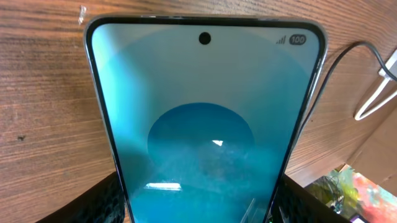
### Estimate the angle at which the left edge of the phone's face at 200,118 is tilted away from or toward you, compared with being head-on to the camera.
0°

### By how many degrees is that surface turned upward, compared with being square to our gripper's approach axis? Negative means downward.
-2

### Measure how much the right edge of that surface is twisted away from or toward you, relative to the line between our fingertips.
0°

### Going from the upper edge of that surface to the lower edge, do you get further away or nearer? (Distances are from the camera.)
further away

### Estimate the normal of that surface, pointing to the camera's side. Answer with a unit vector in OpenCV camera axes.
[-0.01, 0.47, -0.88]

